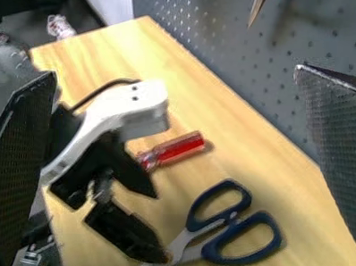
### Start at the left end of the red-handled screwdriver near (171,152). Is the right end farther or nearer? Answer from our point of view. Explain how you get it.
Ends: right (204,139); left (138,164)
Axis, left to right (right, down, forward): (0.90, -0.33, 0.27)
Result: Farther

